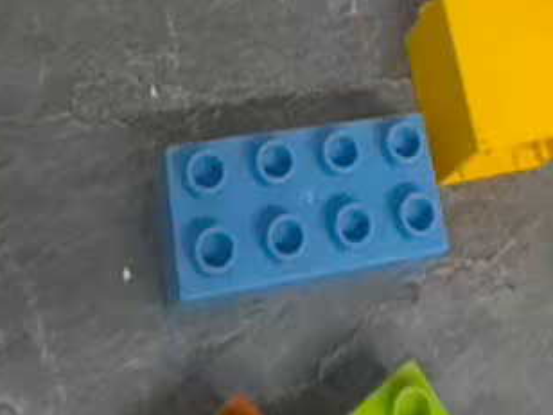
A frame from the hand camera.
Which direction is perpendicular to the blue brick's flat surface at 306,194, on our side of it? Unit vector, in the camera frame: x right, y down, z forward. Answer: x=0.22, y=-0.24, z=-0.95
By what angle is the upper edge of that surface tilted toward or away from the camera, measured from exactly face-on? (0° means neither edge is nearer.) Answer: Away from the camera by 15°
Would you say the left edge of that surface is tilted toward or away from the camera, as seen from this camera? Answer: Toward the camera
